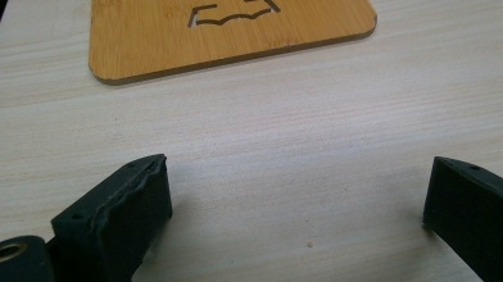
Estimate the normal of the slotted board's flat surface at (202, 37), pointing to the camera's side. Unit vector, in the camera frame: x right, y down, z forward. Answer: x=-0.06, y=-0.51, z=-0.86
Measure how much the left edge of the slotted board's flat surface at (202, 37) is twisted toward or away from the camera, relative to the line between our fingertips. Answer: 0 degrees
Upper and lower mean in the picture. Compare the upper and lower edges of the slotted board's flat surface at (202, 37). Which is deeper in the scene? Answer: Upper
